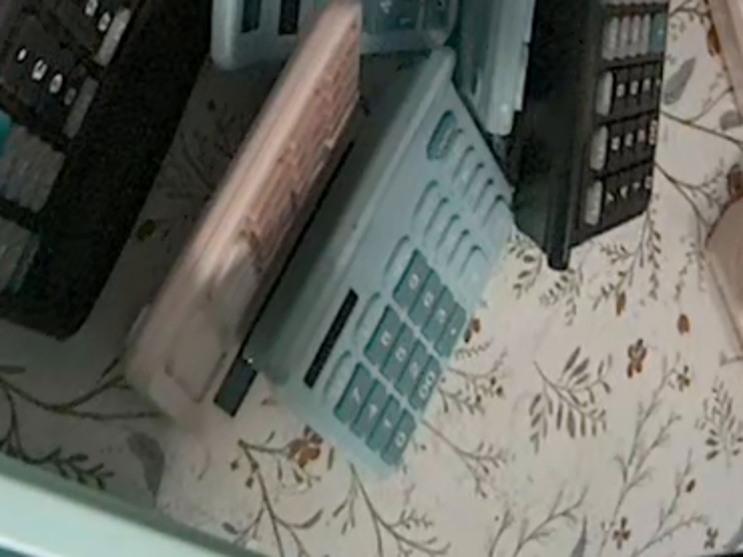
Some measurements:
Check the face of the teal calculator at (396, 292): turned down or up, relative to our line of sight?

Down.

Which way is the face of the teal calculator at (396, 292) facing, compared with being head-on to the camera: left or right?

Right.

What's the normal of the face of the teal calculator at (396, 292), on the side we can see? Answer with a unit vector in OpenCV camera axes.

x=0.81, y=0.39, z=-0.43

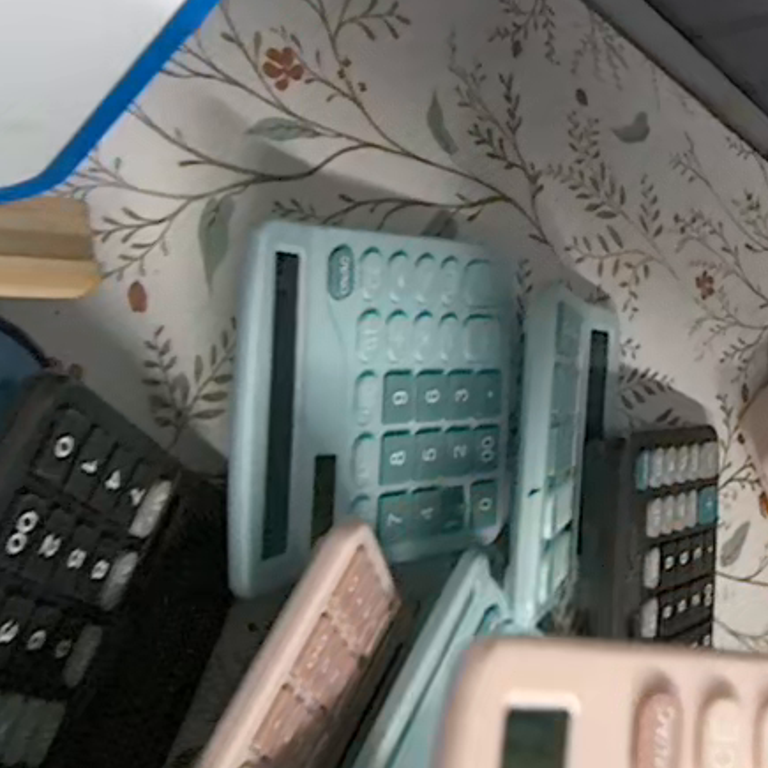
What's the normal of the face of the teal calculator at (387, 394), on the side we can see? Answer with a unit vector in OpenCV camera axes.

x=0.69, y=0.04, z=-0.73

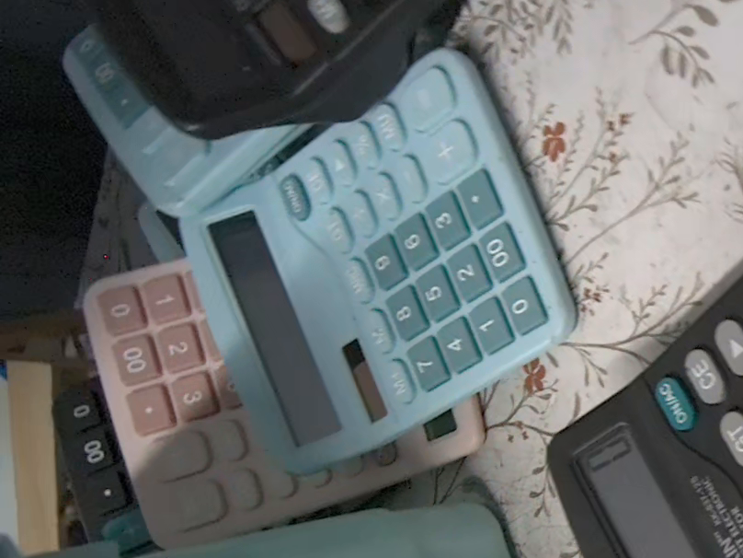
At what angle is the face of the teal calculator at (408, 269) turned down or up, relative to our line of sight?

Up by 6°.

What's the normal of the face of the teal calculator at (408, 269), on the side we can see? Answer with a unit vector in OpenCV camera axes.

x=-0.75, y=-0.06, z=-0.66

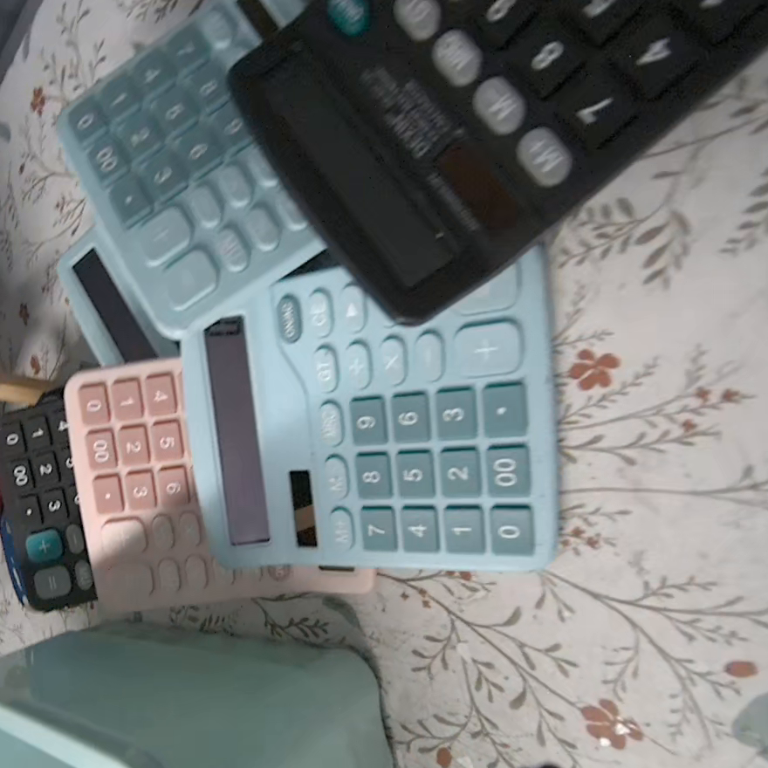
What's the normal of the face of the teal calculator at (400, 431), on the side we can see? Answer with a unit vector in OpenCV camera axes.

x=-0.22, y=0.09, z=-0.97

